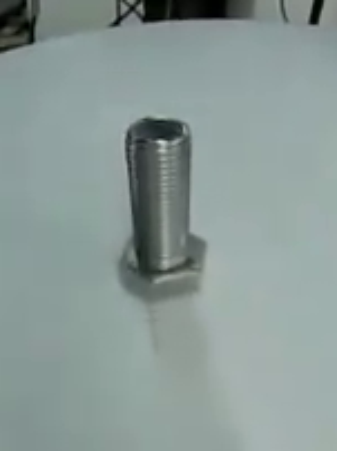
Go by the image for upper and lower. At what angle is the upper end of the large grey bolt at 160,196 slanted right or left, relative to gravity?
0°
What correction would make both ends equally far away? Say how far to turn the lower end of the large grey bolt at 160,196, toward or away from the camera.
turn it 38° toward the camera
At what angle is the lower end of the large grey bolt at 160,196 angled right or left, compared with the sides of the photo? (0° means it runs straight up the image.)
2° right
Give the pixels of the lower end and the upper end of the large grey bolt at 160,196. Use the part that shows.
163,275 and 157,118
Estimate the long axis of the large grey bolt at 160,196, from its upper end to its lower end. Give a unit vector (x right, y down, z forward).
x=0.02, y=0.76, z=0.65
